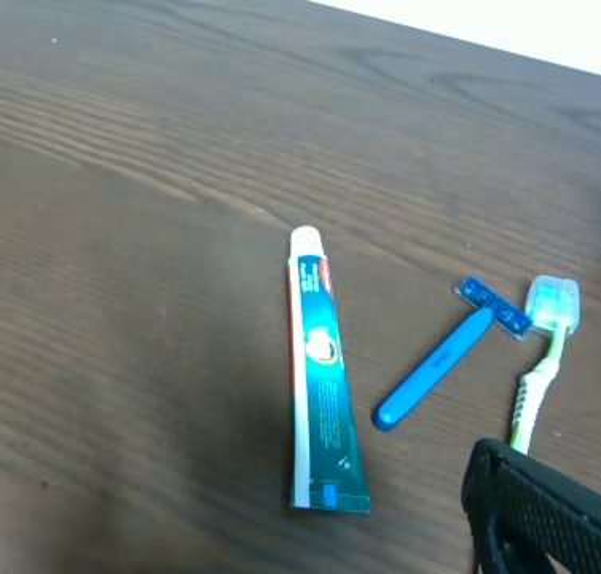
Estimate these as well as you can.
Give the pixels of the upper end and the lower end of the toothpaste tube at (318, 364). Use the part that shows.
(304, 226) and (333, 513)
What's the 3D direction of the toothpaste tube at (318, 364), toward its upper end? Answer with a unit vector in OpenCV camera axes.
x=-0.07, y=-0.84, z=0.55
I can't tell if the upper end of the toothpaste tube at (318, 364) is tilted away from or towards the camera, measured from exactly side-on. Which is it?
away
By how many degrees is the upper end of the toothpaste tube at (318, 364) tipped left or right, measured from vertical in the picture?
left by 6°
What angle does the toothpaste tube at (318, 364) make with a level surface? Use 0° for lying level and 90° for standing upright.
6°
